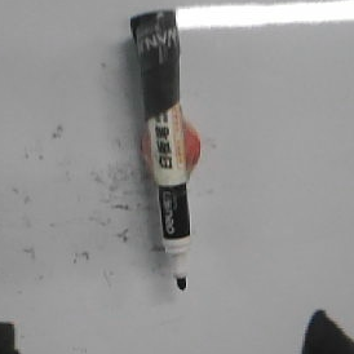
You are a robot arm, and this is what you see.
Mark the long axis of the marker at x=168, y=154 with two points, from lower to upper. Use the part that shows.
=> x=181, y=290 and x=153, y=11
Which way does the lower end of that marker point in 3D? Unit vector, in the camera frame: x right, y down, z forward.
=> (0.10, 0.96, 0.26)
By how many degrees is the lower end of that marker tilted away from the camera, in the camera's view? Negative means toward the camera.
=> 14
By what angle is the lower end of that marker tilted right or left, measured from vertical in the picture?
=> 6° right
